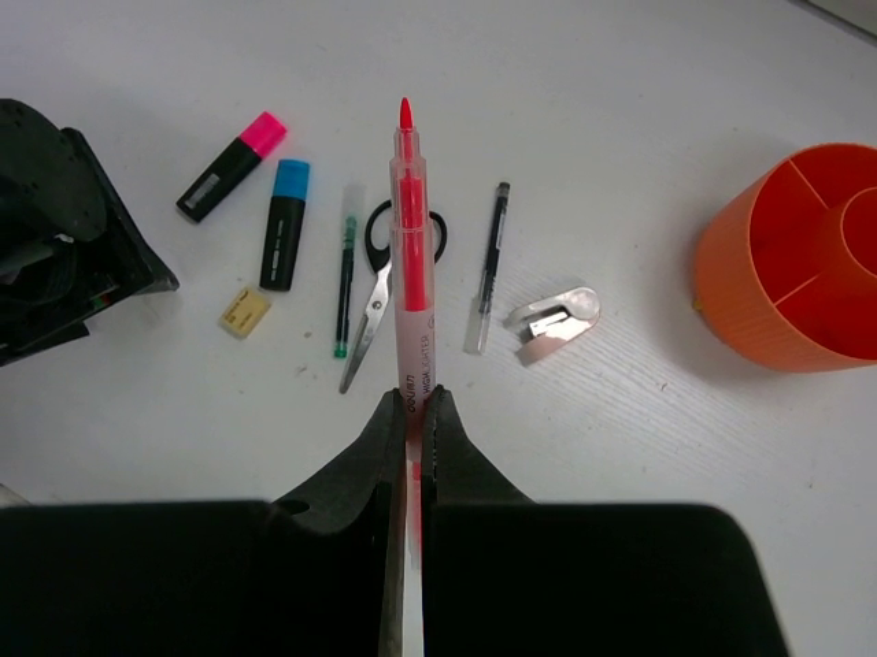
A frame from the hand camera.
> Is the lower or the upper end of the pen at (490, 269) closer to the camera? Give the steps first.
Ends: lower (475, 354); upper (505, 182)
Axis, upper to lower (right, down, forward): [-0.19, 0.96, -0.19]
Result: The lower end.
